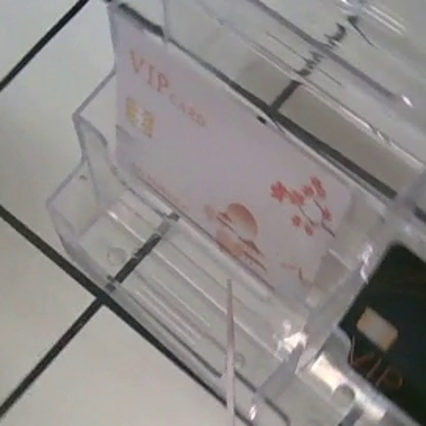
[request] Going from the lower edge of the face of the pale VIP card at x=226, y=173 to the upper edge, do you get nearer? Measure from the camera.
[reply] Yes
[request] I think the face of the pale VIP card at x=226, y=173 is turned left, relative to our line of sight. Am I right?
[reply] Yes
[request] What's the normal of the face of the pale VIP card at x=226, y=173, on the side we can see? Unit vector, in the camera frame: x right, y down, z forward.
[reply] [-0.68, 0.46, -0.57]
